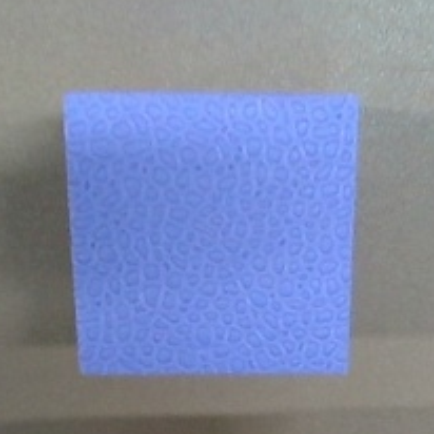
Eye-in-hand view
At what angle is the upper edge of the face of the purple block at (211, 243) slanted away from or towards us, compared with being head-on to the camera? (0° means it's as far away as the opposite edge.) Towards by 5 degrees.
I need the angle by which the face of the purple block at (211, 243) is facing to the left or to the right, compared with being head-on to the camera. Left by 2 degrees.
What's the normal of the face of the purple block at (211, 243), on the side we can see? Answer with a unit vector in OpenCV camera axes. x=-0.03, y=0.06, z=-1.00
